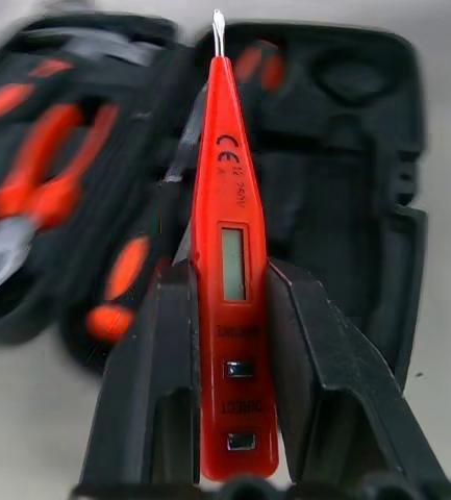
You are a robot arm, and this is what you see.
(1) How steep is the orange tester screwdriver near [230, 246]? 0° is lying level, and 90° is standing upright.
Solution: 8 deg
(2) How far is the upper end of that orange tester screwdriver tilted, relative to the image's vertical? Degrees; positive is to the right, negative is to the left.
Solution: -3
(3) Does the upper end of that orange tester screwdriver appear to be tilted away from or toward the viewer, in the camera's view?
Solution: Away
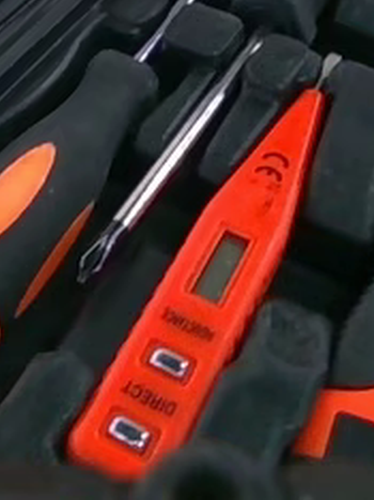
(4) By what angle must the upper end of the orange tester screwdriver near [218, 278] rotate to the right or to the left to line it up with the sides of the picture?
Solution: Turn it 29 deg left
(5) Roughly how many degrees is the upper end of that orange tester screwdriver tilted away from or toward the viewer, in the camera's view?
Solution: 40 deg away
